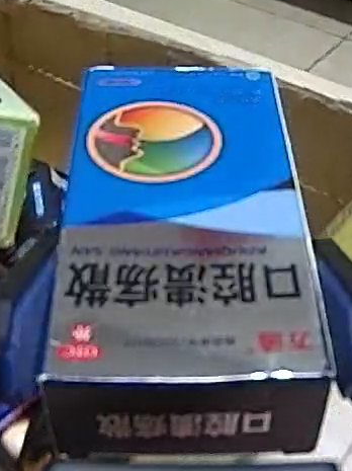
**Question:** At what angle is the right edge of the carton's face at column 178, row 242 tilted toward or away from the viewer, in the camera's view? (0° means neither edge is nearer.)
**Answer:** Toward by 1°.

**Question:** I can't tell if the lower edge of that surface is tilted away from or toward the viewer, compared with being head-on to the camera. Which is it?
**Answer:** Toward.

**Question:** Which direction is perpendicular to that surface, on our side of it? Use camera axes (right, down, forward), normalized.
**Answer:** (-0.02, -0.73, -0.69)

